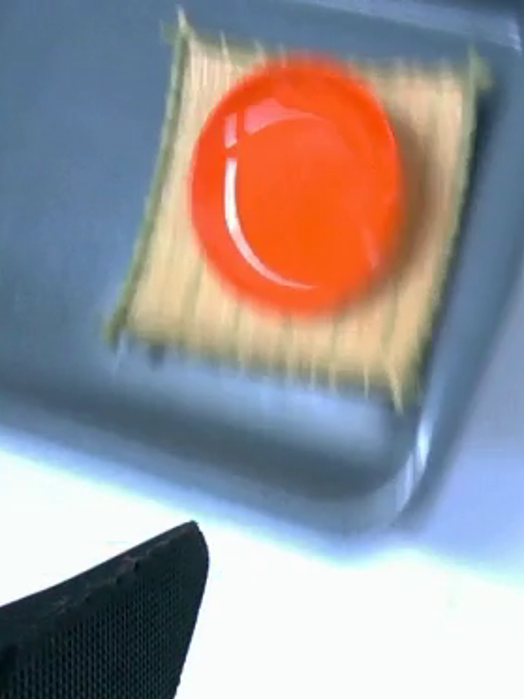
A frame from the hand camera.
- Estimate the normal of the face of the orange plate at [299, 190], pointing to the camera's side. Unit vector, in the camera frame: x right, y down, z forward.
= (-0.42, -0.15, -0.90)
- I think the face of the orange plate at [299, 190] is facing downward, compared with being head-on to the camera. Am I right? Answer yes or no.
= No
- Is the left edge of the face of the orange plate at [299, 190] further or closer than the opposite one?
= Further
